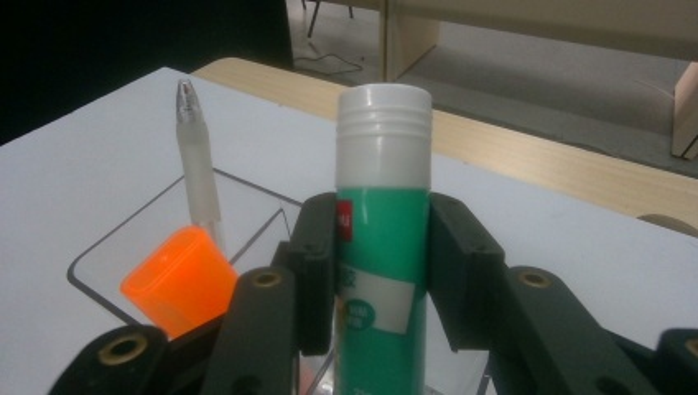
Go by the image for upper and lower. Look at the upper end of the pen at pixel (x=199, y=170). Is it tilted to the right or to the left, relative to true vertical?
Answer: Right
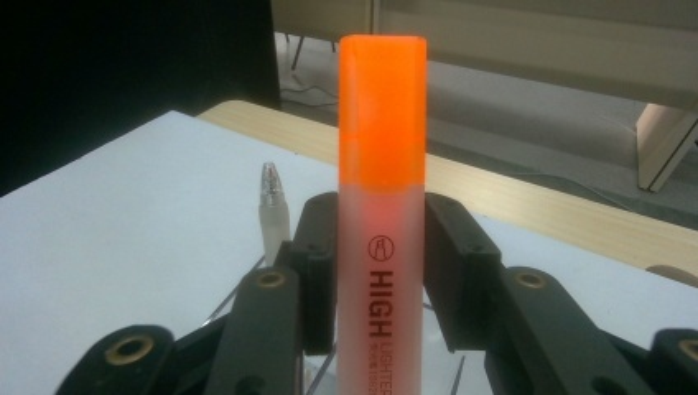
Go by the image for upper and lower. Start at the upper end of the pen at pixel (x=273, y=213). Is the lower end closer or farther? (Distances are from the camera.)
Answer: Farther
